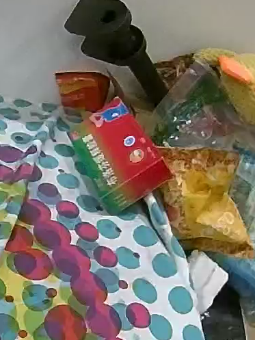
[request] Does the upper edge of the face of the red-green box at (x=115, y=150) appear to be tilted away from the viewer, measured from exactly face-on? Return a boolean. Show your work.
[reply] Normal (right, down, forward): [-0.39, -0.58, -0.72]
Result: true
